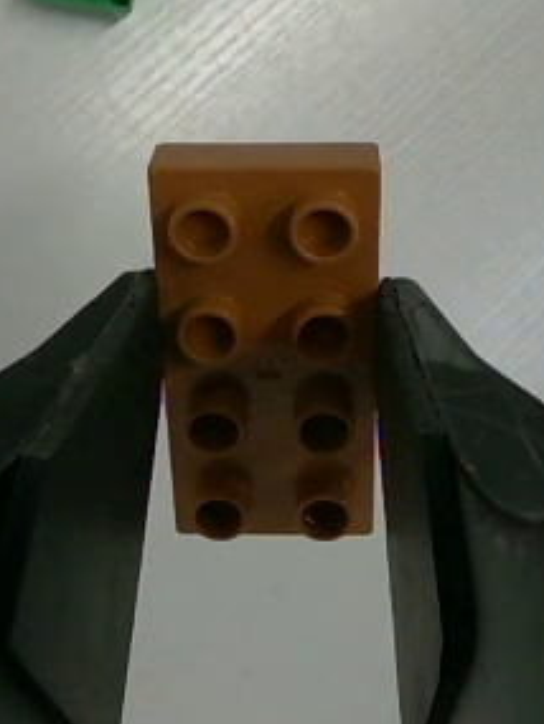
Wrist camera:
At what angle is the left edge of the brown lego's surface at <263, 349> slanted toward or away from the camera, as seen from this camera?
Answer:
Away by 2°
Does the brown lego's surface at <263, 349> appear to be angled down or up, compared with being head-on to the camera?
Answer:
Down
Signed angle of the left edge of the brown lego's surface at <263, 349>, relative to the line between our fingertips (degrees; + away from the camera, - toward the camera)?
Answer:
-1
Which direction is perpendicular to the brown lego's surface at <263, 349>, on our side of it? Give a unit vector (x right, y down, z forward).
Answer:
(-0.02, 0.50, -0.87)
